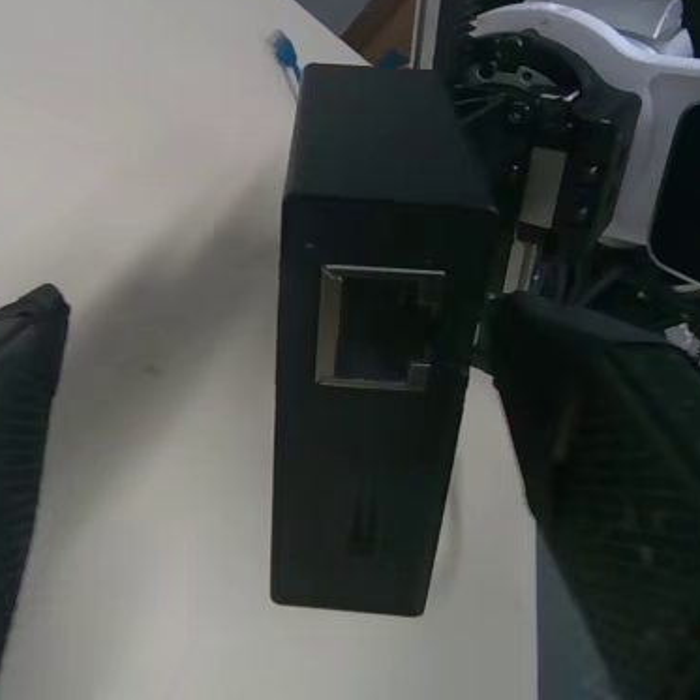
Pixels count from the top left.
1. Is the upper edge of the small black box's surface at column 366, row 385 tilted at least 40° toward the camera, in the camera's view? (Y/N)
N
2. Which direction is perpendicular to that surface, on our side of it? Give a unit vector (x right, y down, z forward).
[-0.14, 0.46, -0.88]
